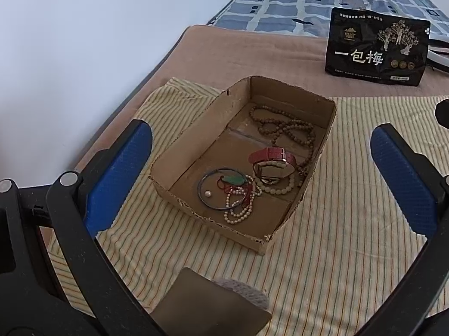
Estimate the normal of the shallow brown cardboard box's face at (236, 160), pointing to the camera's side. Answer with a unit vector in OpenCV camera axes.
[-0.08, -0.57, -0.82]
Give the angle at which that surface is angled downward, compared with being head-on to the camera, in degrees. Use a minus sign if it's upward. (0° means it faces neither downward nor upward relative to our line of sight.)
-37
